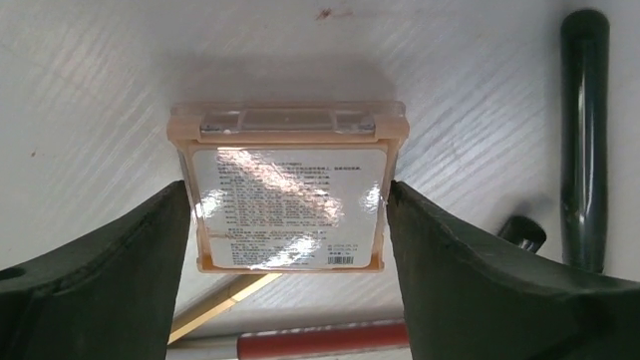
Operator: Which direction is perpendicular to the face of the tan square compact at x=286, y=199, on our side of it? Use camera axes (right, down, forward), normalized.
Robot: [0.05, 0.67, -0.74]
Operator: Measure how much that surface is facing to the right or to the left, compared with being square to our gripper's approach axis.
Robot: 0 degrees.
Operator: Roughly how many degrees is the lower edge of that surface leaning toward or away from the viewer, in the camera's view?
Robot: 45 degrees away from the viewer.
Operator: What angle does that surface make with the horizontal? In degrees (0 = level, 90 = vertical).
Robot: 1 degree.
